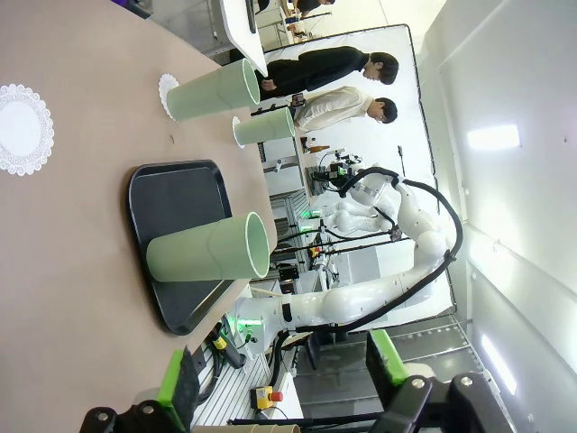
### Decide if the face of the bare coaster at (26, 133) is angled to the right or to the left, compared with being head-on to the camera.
to the right

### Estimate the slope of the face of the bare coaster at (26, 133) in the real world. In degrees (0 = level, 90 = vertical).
1°

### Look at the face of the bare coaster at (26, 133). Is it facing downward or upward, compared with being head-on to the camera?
upward

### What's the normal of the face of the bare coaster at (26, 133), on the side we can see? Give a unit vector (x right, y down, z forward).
[0.97, -0.16, -0.17]

